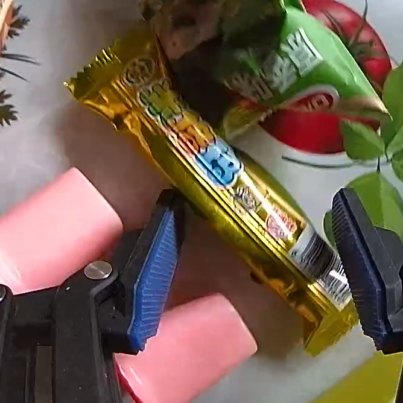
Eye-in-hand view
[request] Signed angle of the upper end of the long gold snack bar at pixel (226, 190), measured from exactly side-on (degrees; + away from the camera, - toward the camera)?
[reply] -4
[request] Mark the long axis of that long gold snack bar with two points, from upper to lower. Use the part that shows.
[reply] (103, 50) and (359, 320)
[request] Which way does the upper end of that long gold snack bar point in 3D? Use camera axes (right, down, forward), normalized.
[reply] (-0.68, -0.73, -0.03)
